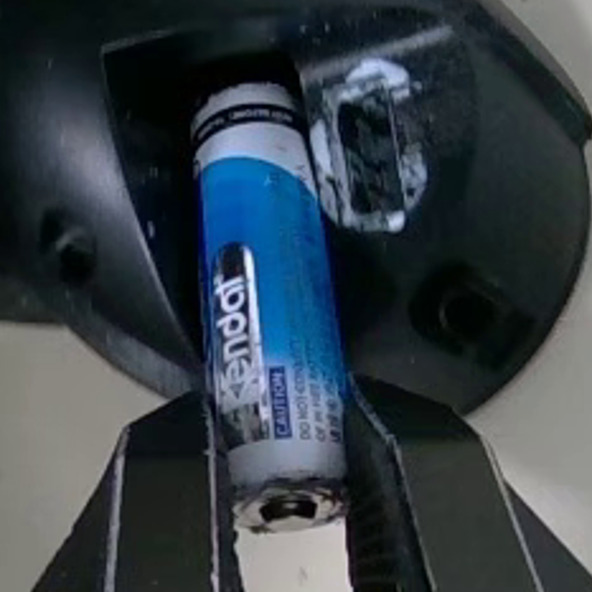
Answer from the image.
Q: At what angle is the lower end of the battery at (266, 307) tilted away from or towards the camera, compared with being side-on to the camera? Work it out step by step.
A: Ends: lower (290, 528); upper (242, 82)
Axis, upper to lower (right, down, forward): x=0.11, y=0.89, z=-0.44
Result: 27 degrees towards.
